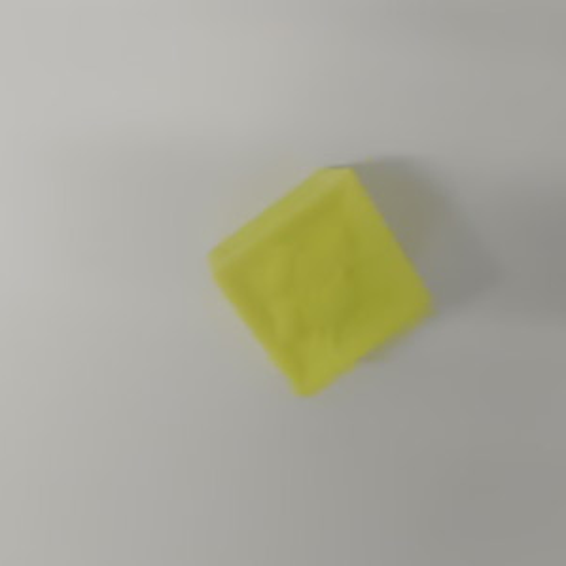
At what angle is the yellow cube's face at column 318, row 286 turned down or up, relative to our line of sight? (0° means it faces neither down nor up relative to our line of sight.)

Down by 6°

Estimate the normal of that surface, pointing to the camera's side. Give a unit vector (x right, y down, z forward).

[0.07, 0.10, -0.99]

